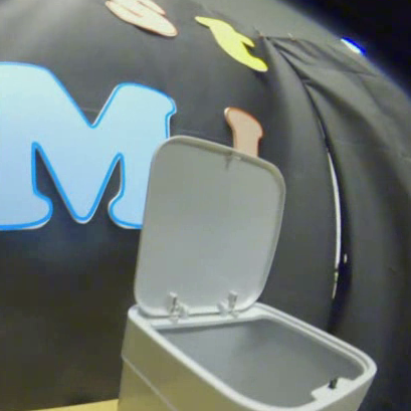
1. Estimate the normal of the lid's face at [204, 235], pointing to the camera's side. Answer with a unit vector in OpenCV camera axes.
x=0.66, y=0.06, z=-0.74
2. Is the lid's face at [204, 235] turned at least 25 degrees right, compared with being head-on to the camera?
yep
